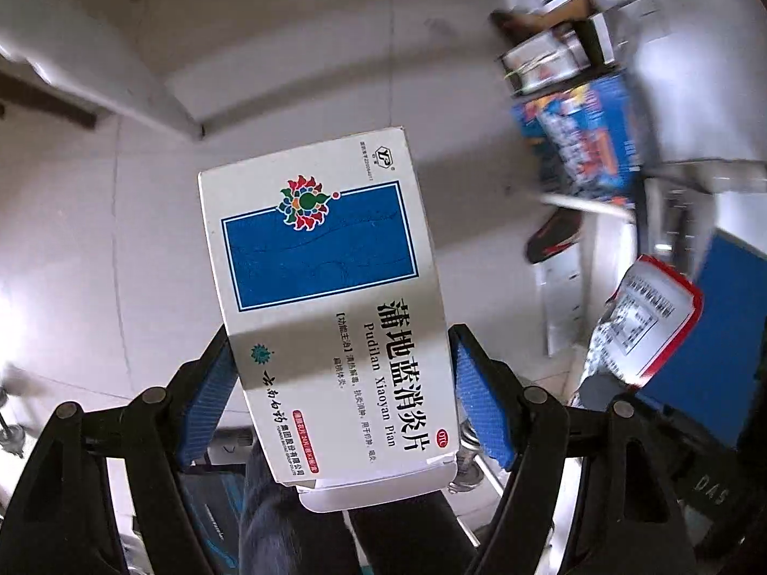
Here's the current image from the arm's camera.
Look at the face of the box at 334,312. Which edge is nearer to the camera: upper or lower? Upper.
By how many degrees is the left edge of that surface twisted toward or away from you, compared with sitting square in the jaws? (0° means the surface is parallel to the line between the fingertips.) 1° toward.
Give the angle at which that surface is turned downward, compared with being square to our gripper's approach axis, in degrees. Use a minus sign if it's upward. -17
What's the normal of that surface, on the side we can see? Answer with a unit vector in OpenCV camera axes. [0.16, 0.12, -0.98]
